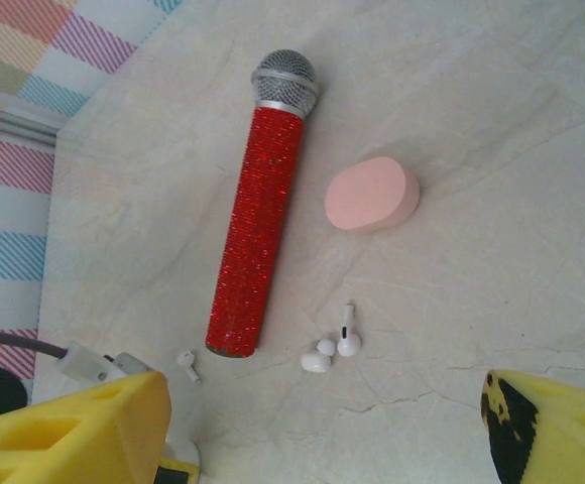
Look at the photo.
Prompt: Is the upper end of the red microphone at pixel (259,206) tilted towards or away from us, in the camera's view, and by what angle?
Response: towards us by 1 degree

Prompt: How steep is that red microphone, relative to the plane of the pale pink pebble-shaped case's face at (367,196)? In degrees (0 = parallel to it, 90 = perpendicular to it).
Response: 4 degrees

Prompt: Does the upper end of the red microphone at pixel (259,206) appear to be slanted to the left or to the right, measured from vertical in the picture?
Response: to the right

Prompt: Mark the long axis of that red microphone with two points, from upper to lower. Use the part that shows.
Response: (289,50) and (230,357)

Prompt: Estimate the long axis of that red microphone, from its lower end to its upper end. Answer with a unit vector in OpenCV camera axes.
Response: [0.20, -0.98, -0.08]

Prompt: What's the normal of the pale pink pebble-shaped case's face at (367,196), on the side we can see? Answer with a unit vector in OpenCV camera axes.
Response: [-0.68, -0.14, -0.72]

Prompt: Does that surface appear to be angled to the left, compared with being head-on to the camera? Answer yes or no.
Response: yes

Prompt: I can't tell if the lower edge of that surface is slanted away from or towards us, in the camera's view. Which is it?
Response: towards us

